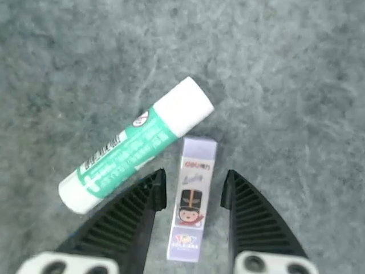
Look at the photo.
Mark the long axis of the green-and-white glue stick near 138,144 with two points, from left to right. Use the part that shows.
65,204 and 203,91
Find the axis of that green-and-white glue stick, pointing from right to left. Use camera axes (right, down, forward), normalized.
x=-0.77, y=0.64, z=0.04
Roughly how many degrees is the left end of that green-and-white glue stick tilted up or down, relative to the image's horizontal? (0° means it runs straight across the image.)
Down by 40°
